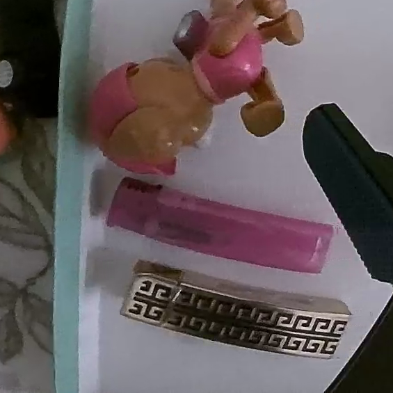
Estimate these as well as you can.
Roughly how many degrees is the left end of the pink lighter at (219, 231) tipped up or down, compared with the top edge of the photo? 13 degrees up
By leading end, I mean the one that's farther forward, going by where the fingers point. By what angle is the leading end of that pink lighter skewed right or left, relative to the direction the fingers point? 68 degrees left
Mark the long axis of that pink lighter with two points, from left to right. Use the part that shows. (112, 200) and (328, 251)
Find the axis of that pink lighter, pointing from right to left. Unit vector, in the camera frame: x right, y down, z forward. x=-0.96, y=-0.28, z=0.06
